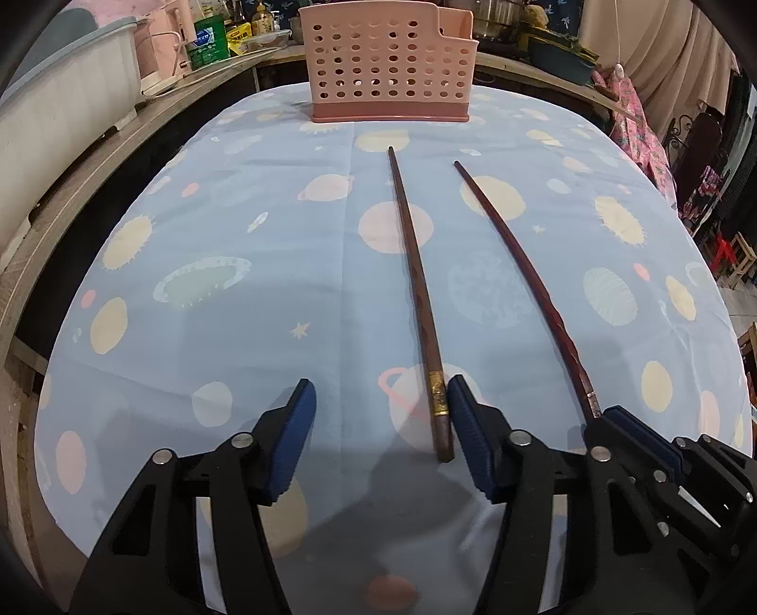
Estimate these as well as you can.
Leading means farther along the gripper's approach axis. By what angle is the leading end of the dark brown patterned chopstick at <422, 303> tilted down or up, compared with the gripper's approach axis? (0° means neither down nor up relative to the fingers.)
43° up

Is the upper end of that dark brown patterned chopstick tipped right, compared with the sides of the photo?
nope

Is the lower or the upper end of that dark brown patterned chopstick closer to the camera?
the lower end

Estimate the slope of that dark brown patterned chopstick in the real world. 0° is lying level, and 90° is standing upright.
0°

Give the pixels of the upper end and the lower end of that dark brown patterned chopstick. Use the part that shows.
<389, 146> and <445, 462>

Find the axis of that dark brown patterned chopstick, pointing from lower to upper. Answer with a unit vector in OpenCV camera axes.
[-0.07, -0.85, 0.53]

